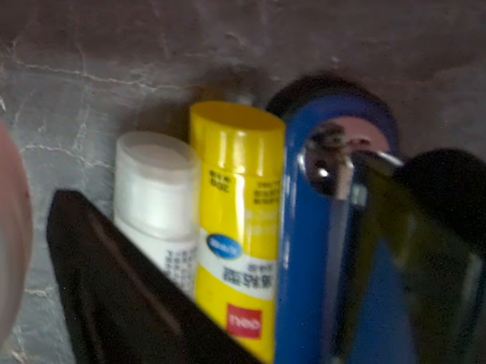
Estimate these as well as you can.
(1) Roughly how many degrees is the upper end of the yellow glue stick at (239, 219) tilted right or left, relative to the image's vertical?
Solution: 1° left
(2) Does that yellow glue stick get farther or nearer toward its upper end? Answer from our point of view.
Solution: Nearer
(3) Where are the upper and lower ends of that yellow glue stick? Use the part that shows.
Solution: (237, 103) and (241, 352)
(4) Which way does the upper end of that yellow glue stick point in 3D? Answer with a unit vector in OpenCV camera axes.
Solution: [0.10, -0.92, -0.37]
